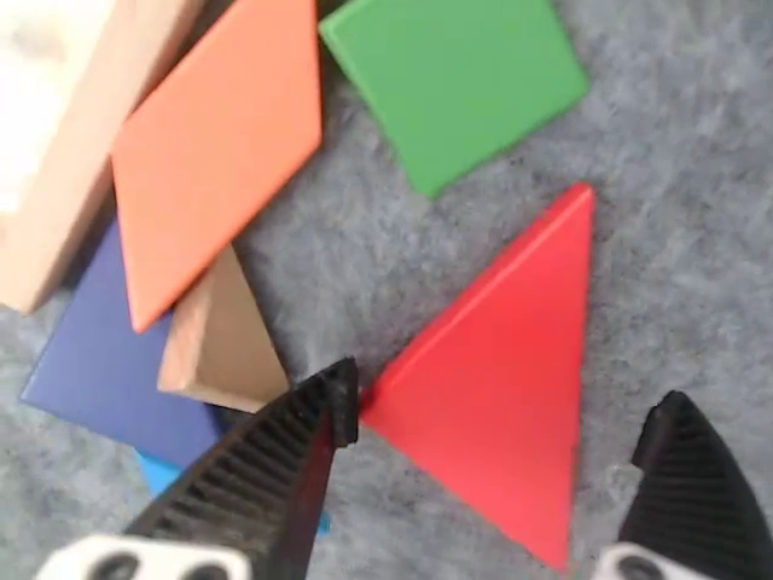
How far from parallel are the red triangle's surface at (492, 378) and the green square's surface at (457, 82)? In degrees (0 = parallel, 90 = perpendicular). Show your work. Normal (right, down, forward): [0.04, 0.37, -0.93]
Other normal: [0.07, 0.33, -0.94]
Result: 3 deg
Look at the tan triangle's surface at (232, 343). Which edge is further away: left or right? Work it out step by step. Normal (right, down, forward): [0.74, -0.03, -0.68]
Result: Right
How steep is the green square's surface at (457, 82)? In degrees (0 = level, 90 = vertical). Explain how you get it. Normal (right, down, forward): [0.07, 0.33, -0.94]
Up: [0.02, 0.34, -0.94]
Result: 3 deg
